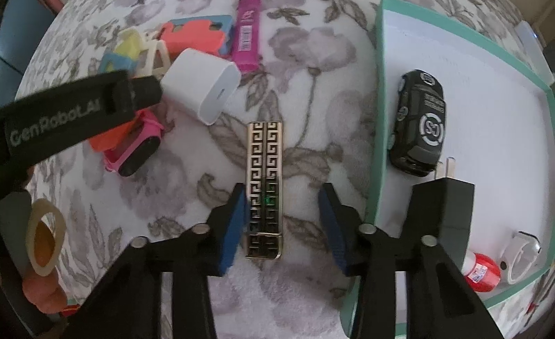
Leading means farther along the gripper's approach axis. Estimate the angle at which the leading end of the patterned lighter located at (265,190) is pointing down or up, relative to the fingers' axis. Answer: 57 deg up.
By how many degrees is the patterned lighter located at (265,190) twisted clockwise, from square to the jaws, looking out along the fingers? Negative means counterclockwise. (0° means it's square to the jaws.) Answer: -1
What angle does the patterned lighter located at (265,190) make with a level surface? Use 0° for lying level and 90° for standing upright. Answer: 2 deg.
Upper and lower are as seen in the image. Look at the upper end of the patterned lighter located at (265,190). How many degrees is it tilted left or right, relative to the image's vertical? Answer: 0 deg.
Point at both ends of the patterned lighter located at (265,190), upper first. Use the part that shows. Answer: (265,121) and (265,259)
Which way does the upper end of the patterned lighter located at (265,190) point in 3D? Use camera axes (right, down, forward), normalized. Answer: [0.00, -0.99, 0.14]
